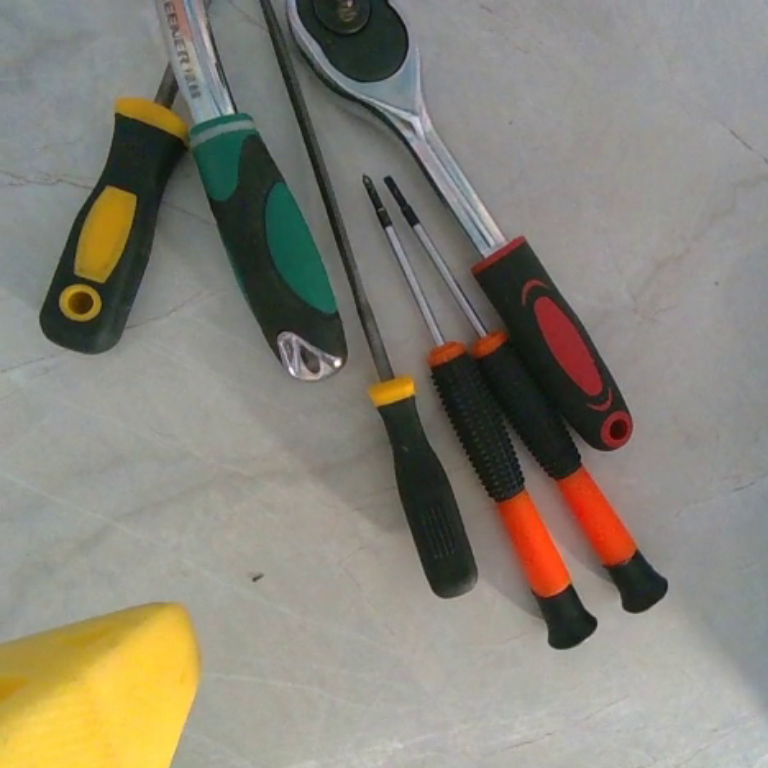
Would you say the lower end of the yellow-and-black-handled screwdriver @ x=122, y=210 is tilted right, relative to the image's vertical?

no

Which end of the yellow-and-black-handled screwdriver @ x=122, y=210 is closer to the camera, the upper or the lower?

lower

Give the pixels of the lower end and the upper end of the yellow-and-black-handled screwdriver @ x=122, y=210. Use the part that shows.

x=72, y=349 and x=173, y=70

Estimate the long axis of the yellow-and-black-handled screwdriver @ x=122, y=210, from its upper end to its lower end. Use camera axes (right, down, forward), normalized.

x=-0.29, y=0.96, z=-0.07

